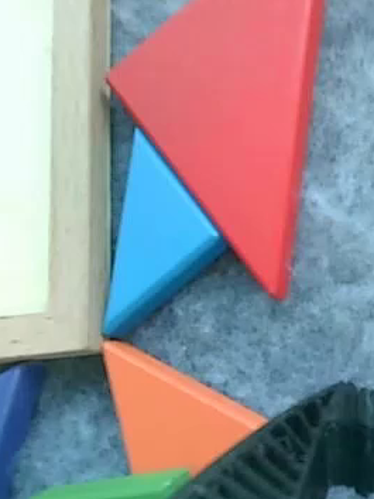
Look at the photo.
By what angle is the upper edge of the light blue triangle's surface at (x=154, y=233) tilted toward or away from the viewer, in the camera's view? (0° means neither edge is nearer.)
14 degrees away.
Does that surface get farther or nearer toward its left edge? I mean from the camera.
Farther.
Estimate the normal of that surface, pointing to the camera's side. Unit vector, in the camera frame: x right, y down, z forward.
[-0.50, -0.19, -0.84]
